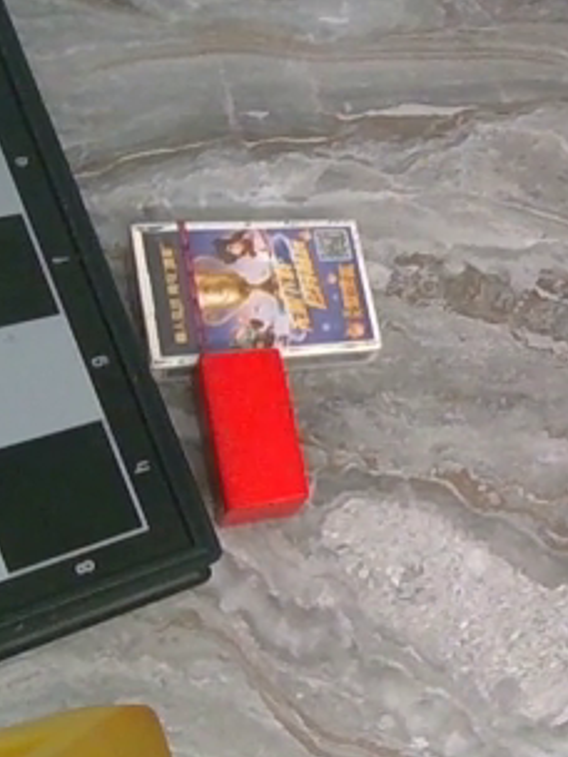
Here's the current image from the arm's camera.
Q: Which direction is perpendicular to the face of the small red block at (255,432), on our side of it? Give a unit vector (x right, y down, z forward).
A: (0.16, -0.36, -0.92)
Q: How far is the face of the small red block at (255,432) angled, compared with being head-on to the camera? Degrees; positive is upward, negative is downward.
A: 18
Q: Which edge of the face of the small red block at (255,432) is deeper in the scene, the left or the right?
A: Right
